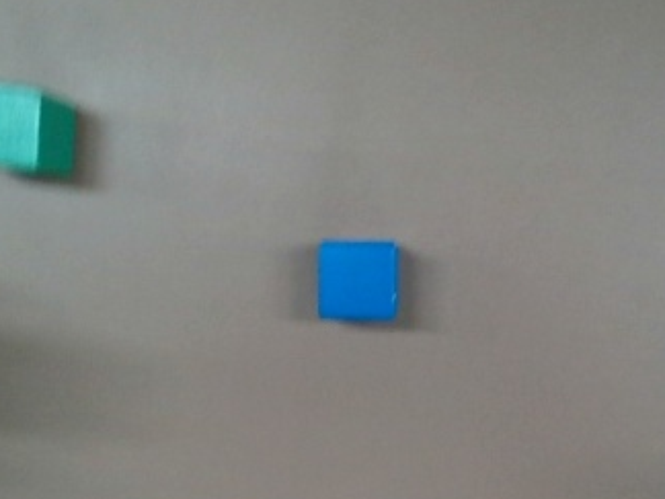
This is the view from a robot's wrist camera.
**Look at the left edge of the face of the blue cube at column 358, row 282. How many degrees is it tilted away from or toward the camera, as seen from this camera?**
4° away.

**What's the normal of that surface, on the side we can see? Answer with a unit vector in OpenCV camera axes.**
x=-0.10, y=-0.01, z=-0.99

